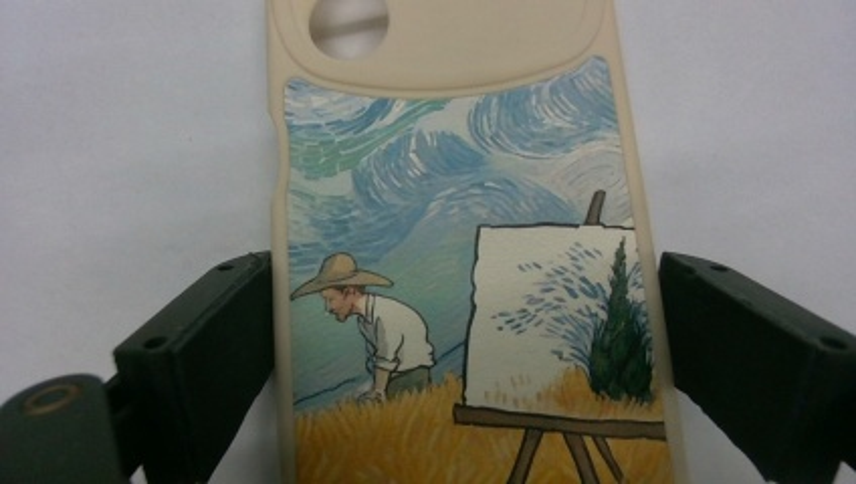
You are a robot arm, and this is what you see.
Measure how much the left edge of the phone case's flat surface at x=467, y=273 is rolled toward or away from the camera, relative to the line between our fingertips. 1 degree toward
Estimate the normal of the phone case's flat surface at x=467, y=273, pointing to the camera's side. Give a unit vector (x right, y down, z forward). [0.02, -0.19, -0.98]
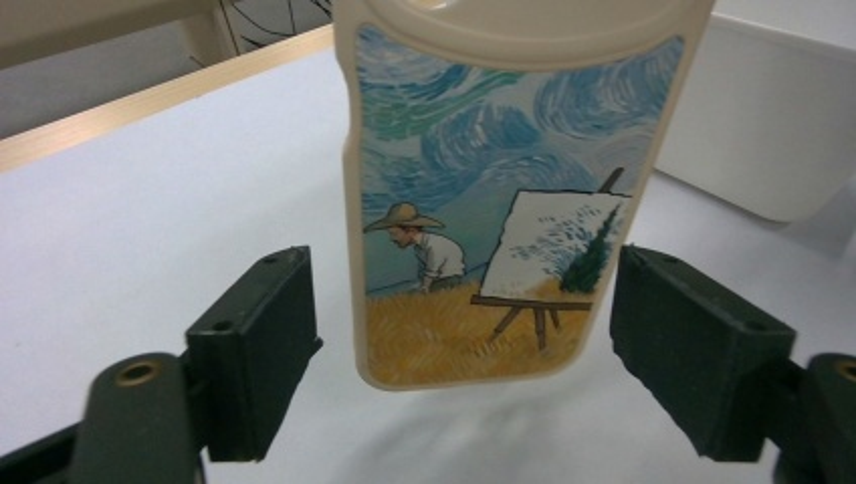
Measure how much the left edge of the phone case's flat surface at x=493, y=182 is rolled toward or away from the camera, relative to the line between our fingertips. 9 degrees toward
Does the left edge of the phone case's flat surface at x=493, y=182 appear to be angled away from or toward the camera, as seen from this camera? toward
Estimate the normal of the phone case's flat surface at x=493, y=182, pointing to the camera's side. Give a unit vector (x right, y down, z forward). [0.15, 0.53, -0.83]
